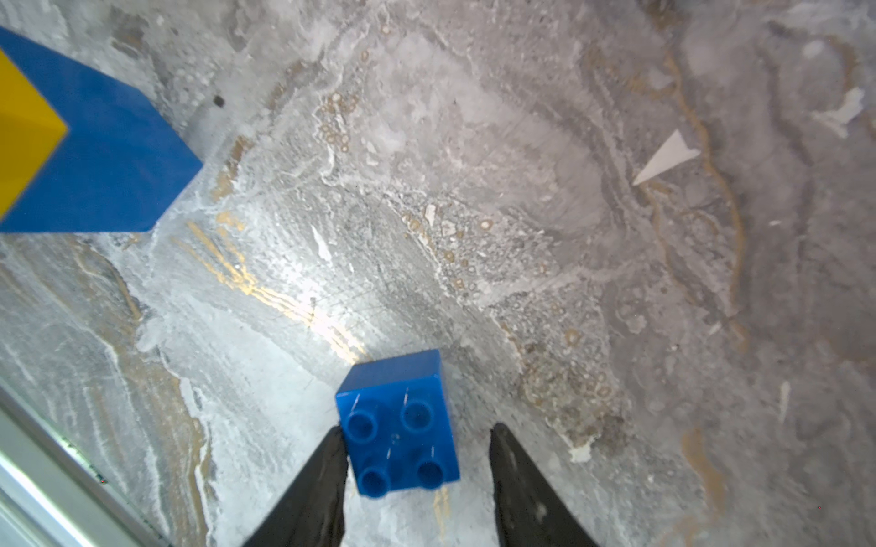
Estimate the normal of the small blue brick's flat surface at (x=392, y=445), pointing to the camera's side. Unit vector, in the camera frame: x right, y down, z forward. [-0.04, -0.04, -1.00]
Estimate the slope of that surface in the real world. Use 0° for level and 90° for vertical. 10°
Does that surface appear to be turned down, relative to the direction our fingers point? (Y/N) N
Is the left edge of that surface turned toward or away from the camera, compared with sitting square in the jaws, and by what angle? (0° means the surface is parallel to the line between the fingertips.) Away by 5°
